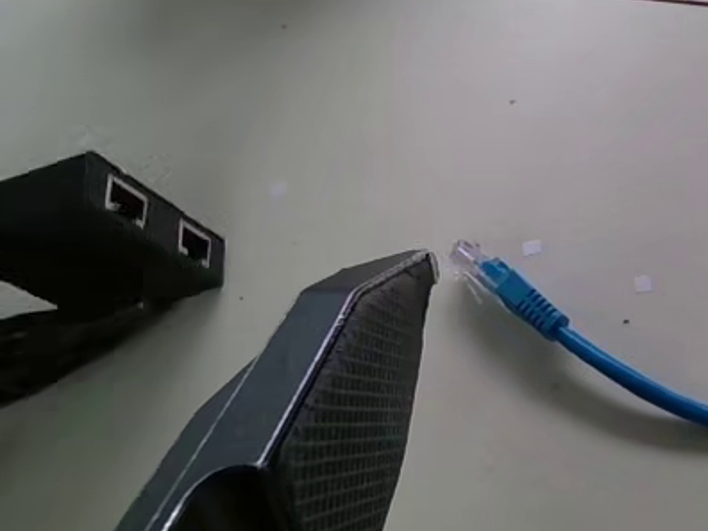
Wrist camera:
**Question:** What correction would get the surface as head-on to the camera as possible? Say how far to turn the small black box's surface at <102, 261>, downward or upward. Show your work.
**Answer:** Normal (right, down, forward): x=0.11, y=0.80, z=-0.58
Result: Turn it up by 53 degrees.

